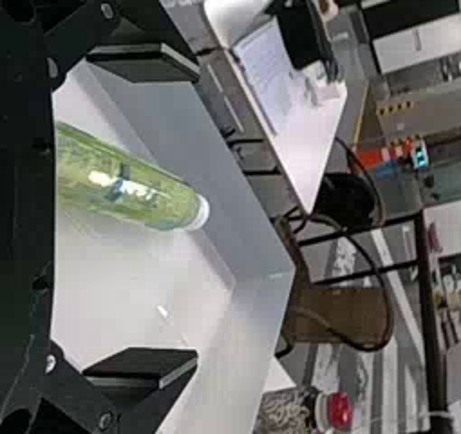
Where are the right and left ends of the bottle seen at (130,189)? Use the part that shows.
(205,221) and (38,150)

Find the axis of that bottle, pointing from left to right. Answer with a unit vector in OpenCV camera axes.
x=0.53, y=0.27, z=0.80

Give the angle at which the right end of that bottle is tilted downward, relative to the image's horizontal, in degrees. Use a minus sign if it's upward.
23

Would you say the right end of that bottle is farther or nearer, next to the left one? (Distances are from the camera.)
Farther.

